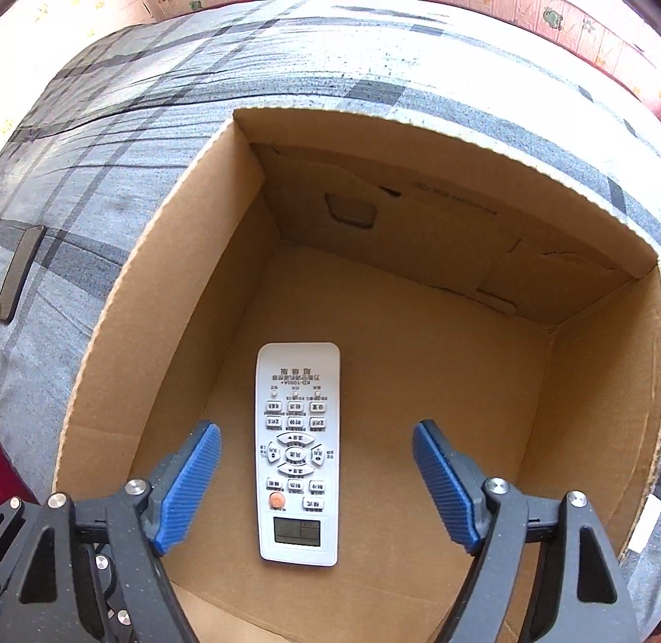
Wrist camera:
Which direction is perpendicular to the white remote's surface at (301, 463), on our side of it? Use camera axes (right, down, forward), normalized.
[-0.09, -0.22, -0.97]

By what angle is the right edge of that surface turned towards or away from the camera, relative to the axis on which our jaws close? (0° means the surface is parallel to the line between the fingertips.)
Towards by 8°

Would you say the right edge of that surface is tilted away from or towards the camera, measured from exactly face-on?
Towards

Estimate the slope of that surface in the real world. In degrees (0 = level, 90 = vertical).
5°

